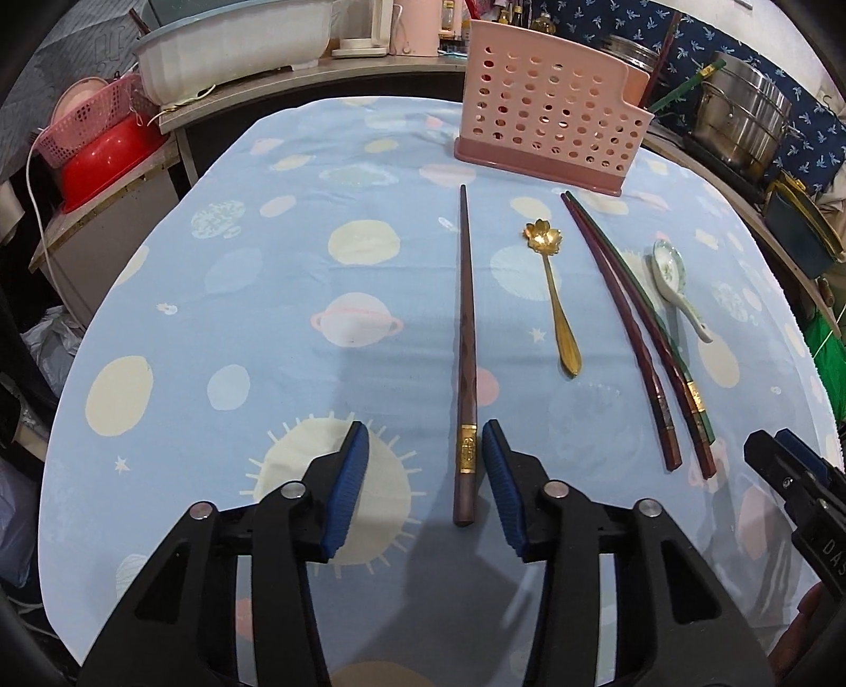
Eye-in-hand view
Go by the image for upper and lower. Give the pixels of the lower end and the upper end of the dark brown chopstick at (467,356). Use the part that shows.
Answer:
(463,526) and (462,185)
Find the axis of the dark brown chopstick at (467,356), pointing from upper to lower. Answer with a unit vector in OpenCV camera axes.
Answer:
[-0.07, 0.81, -0.59]
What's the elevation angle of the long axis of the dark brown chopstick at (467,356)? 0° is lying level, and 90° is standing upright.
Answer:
1°
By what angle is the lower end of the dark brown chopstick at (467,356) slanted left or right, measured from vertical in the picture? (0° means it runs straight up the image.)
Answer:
0°
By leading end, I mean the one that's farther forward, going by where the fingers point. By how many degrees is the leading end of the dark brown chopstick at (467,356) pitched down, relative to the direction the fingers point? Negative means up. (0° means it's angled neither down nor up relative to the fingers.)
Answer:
-39
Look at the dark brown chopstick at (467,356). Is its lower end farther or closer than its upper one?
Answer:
Closer
